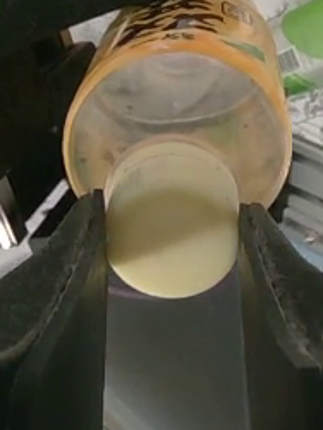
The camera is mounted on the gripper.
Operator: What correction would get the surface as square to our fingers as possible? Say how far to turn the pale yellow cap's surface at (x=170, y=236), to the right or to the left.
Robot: Turn it 4° to the left.
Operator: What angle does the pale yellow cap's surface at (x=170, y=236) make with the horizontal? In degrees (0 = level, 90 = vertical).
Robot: 52°.
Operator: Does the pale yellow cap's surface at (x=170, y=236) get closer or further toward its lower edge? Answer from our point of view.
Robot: Further.
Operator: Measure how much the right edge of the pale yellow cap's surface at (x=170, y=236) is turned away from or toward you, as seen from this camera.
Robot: 2° away from me.
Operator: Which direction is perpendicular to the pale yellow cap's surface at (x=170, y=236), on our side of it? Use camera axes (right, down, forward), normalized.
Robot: [0.02, 0.35, -0.94]
